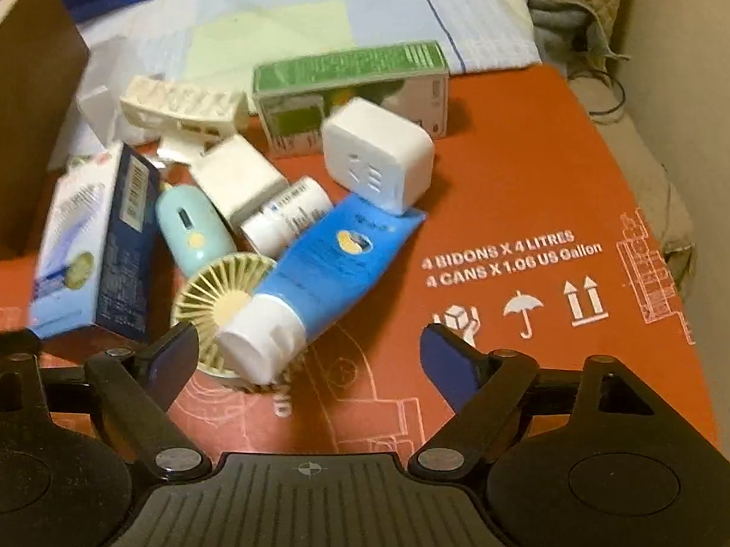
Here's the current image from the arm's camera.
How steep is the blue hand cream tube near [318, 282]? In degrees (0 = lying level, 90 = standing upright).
23 deg

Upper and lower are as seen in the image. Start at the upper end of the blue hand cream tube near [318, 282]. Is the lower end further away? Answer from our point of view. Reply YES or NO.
NO

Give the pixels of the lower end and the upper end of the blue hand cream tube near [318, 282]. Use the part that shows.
[232, 370] and [402, 193]

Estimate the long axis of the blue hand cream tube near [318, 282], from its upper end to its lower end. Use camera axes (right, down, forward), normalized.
(-0.49, 0.57, -0.66)

